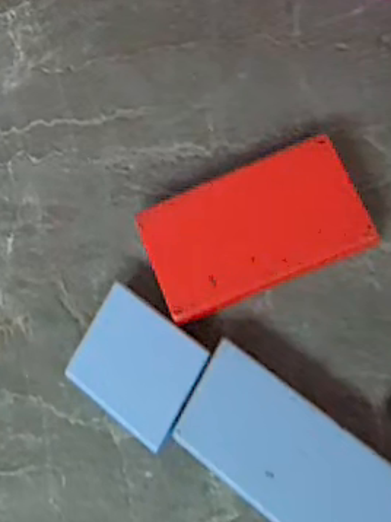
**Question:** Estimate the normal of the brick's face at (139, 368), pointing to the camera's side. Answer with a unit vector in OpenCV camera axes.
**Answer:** [-0.12, -0.10, -0.99]

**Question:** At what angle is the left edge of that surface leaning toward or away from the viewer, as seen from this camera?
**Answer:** away by 10 degrees

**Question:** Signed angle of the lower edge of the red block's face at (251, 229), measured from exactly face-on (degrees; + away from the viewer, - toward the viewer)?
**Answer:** -8

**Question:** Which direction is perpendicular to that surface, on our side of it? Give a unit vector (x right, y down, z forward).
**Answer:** [-0.10, -0.11, -0.99]

